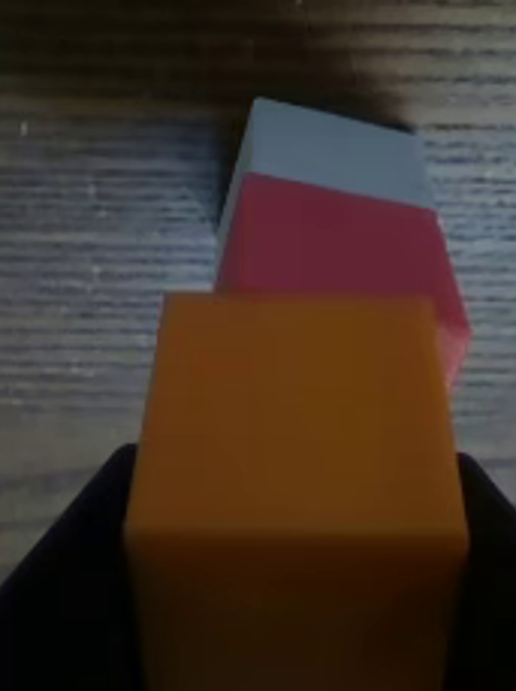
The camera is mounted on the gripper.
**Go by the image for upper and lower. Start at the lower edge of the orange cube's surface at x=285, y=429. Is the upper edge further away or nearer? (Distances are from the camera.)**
further away

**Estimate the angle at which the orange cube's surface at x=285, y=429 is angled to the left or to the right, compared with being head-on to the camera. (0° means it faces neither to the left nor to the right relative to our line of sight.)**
to the right by 2 degrees

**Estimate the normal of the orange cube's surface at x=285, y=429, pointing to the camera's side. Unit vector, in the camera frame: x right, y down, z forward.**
(0.01, -0.70, -0.71)

